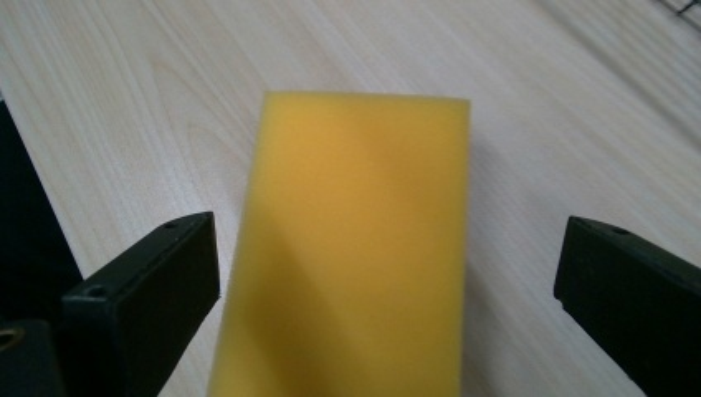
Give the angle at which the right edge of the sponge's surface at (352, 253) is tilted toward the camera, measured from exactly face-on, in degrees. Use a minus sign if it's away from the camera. 5
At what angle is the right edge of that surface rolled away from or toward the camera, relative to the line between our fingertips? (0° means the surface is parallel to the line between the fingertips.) 5 deg toward the camera
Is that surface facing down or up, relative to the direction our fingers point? up
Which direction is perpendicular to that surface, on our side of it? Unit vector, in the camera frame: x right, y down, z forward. (-0.09, -0.28, -0.96)
